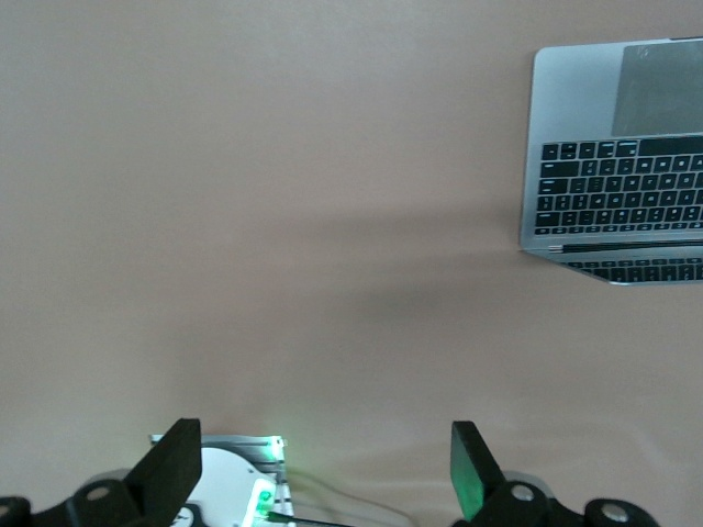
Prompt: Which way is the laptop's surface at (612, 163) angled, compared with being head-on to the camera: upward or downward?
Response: Down

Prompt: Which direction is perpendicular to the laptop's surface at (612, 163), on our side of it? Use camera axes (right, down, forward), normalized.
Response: (-0.04, 0.36, -0.93)

